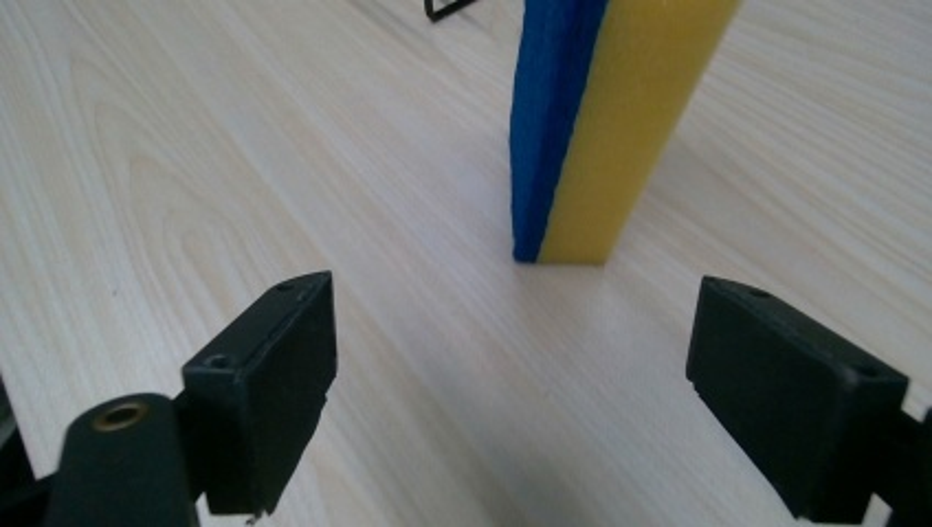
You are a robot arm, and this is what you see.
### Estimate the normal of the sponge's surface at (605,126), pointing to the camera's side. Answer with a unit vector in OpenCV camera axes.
(0.00, 0.86, -0.51)

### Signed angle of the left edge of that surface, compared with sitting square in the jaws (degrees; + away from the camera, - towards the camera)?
0

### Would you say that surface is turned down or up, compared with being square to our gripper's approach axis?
Down.

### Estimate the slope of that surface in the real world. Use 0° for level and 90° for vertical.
88 degrees.

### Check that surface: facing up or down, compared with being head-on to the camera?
Down.

